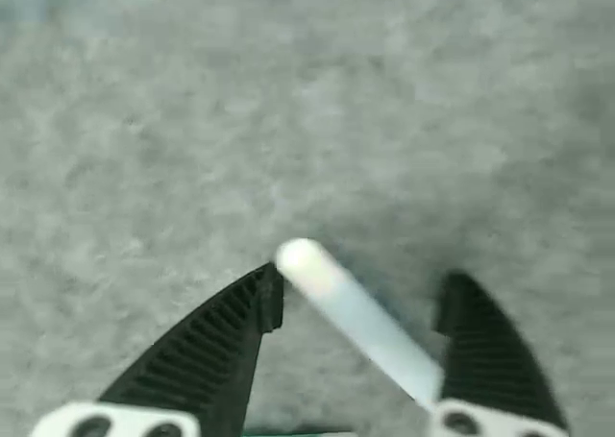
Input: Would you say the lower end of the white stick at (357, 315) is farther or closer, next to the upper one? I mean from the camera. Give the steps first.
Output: Ends: lower (440, 399); upper (284, 241)
Axis, upper to lower (right, down, forward): x=0.65, y=0.69, z=0.31
Result: farther
